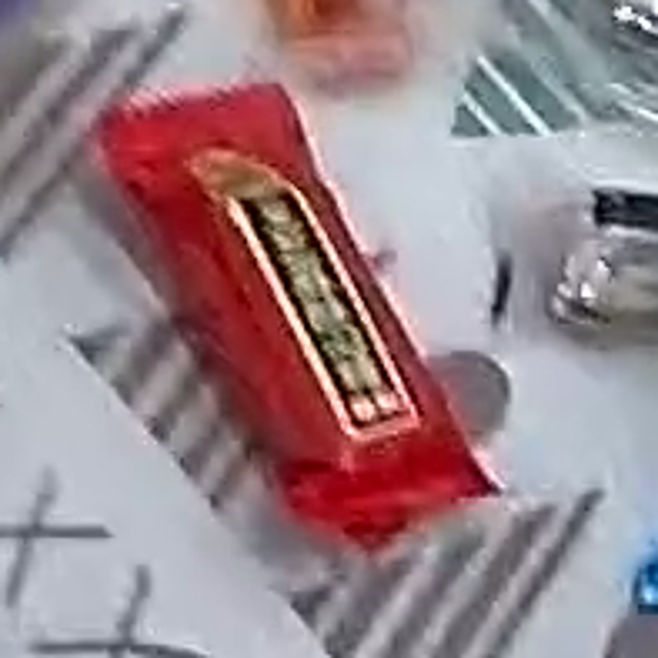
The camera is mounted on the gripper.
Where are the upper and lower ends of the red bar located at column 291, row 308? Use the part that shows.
column 170, row 73 and column 413, row 541
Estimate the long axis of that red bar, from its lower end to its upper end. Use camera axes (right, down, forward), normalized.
(-0.44, -0.85, 0.29)
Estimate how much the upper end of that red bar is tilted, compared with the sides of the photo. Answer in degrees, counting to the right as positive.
-27
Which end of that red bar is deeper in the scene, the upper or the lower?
The upper end
